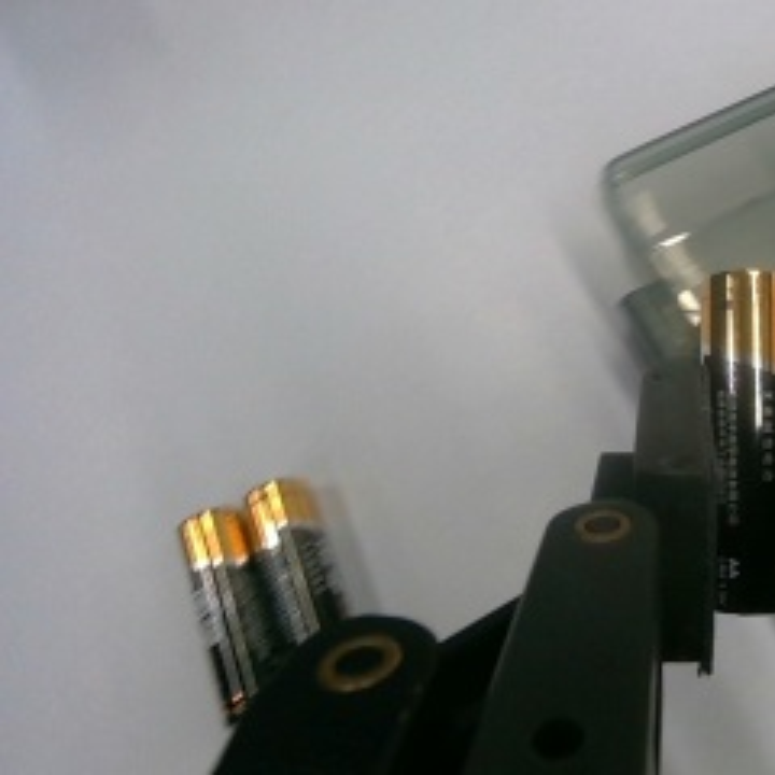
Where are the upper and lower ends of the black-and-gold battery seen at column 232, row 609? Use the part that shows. column 207, row 510 and column 257, row 711
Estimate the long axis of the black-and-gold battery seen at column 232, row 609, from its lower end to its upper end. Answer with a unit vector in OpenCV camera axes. x=-0.28, y=-0.84, z=0.46
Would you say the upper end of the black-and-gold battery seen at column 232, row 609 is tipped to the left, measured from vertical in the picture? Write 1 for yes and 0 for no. 1
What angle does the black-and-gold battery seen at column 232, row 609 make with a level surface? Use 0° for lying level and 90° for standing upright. 1°.
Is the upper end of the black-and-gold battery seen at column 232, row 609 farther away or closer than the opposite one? Farther away.
